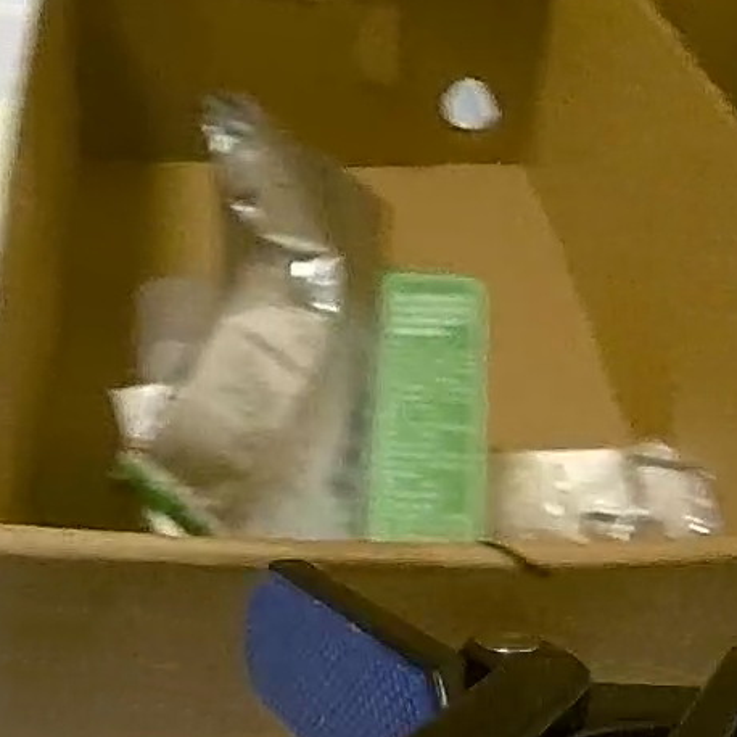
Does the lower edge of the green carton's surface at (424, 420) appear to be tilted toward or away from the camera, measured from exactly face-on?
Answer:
Toward
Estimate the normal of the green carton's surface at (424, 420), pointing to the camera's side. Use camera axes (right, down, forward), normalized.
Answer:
x=-0.02, y=-0.60, z=-0.80
